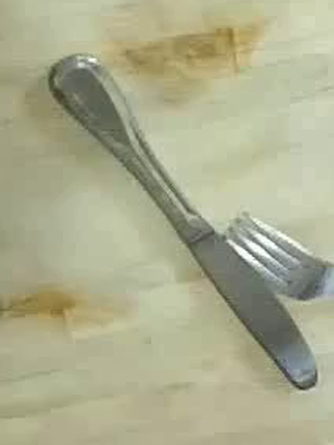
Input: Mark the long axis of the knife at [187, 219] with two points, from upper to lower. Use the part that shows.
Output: [59, 60] and [318, 382]
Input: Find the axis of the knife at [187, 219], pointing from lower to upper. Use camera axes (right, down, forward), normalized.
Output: (-0.52, -0.64, -0.57)
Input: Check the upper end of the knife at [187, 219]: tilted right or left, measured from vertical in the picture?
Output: Left
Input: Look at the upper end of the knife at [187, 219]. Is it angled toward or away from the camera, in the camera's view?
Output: Toward
